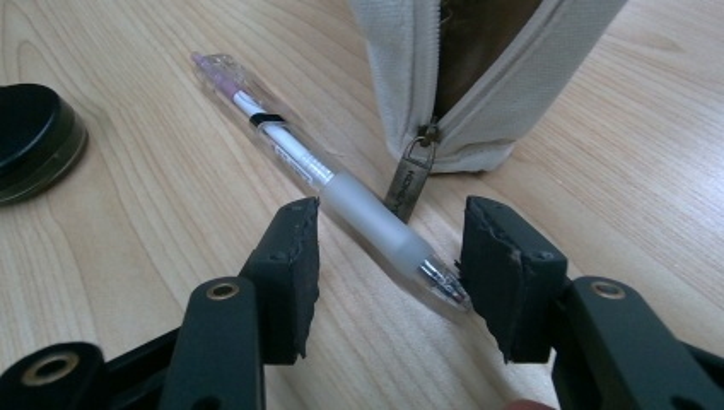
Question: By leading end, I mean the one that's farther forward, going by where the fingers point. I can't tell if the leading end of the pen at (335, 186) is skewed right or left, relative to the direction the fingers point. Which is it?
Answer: left

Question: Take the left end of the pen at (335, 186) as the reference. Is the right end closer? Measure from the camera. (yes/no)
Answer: yes

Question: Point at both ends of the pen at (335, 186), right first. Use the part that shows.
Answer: (465, 311) and (195, 52)

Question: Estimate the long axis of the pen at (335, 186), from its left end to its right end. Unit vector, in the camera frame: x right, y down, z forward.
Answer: (0.65, 0.61, -0.44)

